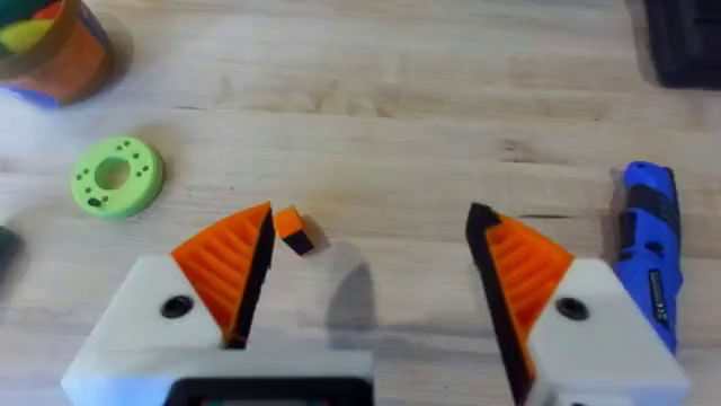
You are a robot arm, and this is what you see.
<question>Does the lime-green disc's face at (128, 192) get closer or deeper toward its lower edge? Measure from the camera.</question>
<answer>Closer.</answer>
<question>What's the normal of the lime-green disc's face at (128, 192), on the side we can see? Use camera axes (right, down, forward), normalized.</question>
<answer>x=-0.04, y=-0.29, z=-0.96</answer>
